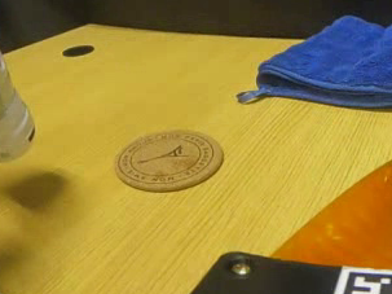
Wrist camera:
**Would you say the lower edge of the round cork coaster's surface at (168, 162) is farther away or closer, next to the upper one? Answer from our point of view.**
closer

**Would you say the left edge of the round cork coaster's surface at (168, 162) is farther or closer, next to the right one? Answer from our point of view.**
farther

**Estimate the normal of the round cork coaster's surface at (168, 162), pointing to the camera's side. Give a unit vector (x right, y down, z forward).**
[-0.23, -0.82, -0.53]

